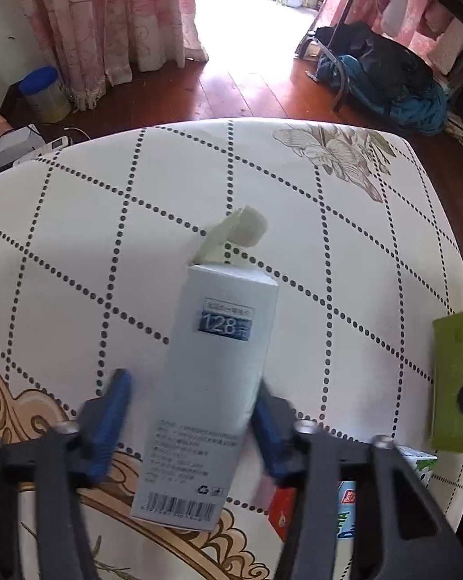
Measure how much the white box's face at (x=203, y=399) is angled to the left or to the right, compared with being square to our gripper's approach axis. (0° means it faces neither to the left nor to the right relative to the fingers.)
left by 7 deg
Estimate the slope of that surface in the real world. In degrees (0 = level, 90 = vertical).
5 deg
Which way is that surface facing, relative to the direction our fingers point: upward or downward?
up
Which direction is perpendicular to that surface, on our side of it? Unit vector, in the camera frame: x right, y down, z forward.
x=0.06, y=-0.22, z=-0.97
